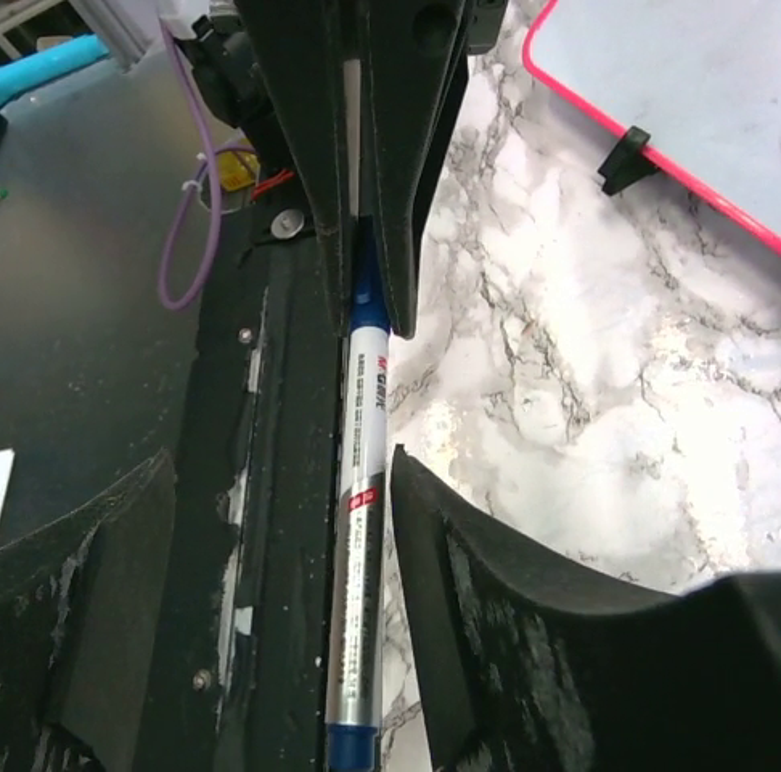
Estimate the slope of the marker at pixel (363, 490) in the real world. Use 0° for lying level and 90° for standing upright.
2°.
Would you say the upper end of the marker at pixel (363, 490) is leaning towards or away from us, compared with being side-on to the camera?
Away from us.
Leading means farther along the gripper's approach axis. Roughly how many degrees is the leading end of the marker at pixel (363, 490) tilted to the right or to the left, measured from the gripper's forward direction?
To the right by 5°.
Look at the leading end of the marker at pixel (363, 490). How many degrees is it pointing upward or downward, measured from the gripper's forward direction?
Upward by 11°.
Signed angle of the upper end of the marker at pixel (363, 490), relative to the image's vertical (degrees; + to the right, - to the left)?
2
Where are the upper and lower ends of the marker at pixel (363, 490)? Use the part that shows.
(372, 238) and (351, 771)
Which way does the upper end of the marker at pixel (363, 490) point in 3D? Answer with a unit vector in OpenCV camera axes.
[0.02, -0.87, 0.49]
